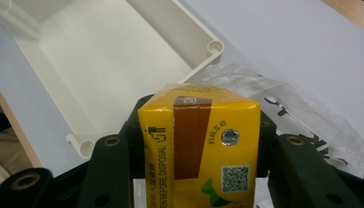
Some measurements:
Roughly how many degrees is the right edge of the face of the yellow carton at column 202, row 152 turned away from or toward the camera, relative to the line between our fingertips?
Toward by 1 degree

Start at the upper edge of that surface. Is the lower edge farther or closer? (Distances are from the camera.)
Farther

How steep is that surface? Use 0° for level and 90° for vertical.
26 degrees

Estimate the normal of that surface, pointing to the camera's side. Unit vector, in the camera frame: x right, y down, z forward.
(-0.02, 0.18, -0.98)

